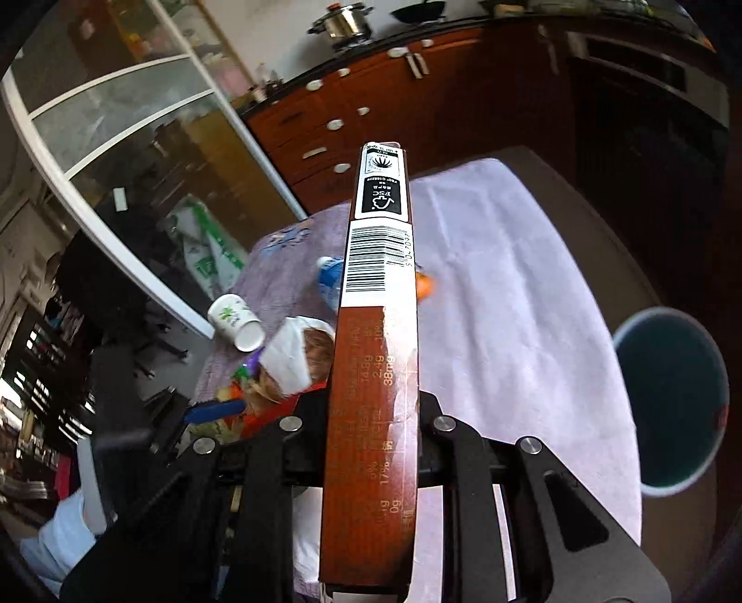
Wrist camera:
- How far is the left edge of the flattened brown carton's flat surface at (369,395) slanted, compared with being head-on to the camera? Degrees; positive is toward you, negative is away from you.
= 1
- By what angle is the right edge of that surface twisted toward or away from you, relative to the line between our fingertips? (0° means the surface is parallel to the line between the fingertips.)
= 0 degrees
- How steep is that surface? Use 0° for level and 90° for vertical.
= 25 degrees
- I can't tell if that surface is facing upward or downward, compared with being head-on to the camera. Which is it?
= up
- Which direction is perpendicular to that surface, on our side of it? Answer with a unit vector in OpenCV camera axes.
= x=0.01, y=-0.52, z=-0.85
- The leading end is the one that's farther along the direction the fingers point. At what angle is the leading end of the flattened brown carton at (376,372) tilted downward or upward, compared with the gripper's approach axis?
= up by 44 degrees
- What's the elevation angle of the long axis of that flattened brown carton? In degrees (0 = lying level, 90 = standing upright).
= 7 degrees
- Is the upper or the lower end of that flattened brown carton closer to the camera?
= lower
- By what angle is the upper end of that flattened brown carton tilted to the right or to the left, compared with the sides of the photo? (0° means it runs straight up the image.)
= right by 2 degrees
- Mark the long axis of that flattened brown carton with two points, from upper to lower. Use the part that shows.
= (381,141) and (366,596)
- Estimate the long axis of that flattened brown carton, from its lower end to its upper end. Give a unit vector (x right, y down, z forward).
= x=0.03, y=-0.86, z=0.52
